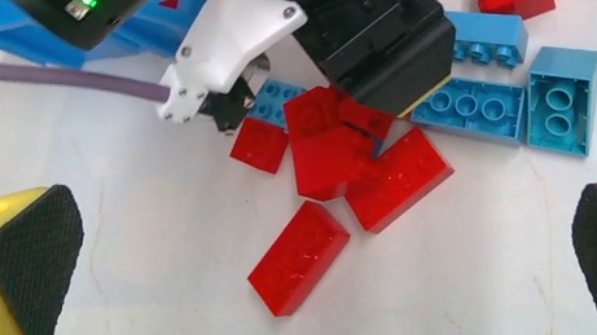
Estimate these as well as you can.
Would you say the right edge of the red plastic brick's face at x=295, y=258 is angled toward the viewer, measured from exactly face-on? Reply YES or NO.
YES
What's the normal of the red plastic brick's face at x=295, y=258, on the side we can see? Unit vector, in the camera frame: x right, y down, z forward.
x=-0.46, y=-0.15, z=-0.87
